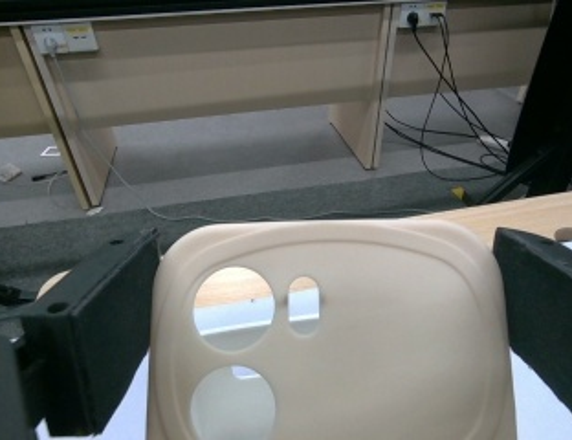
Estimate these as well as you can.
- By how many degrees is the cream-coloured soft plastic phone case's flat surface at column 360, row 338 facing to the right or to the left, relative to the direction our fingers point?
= 1° right
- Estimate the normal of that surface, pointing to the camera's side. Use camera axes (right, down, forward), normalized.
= [0.00, -0.01, -1.00]
